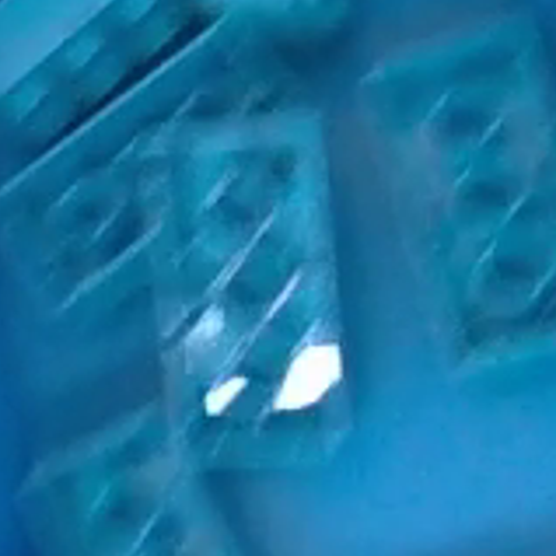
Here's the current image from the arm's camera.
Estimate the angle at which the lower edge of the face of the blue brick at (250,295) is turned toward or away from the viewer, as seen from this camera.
2 deg away
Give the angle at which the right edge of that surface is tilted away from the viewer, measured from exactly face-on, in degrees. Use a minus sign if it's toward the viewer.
-8
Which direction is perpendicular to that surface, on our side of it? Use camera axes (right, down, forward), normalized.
x=-0.12, y=0.02, z=-0.99
